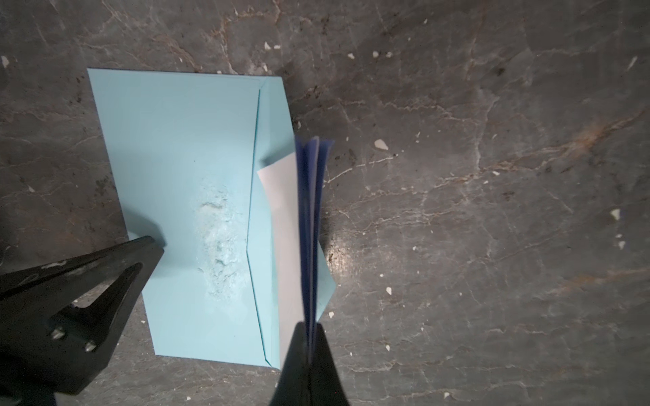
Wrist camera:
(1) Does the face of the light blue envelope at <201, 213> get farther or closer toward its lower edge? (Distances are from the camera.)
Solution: farther
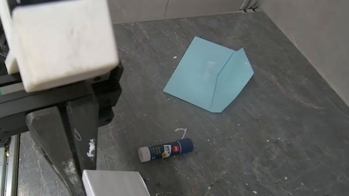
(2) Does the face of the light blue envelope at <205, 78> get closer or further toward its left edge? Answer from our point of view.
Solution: closer
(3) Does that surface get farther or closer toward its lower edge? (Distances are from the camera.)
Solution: closer
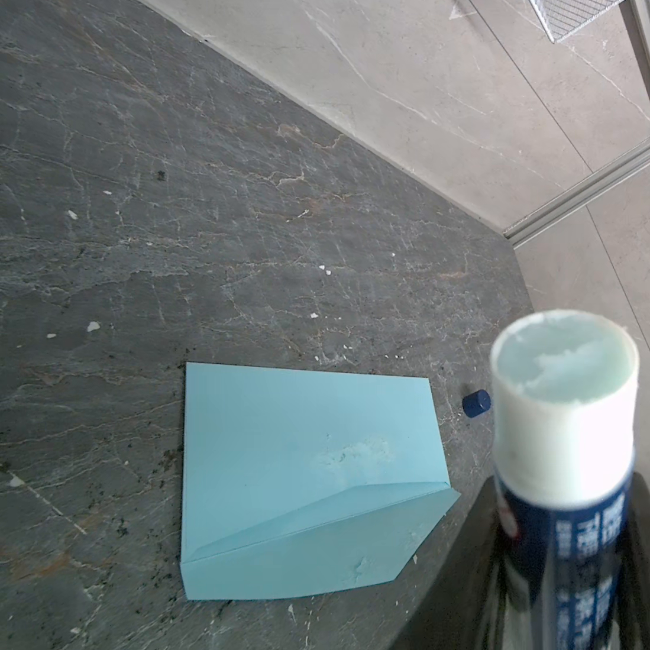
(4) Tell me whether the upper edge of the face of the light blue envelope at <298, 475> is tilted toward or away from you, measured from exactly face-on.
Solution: away
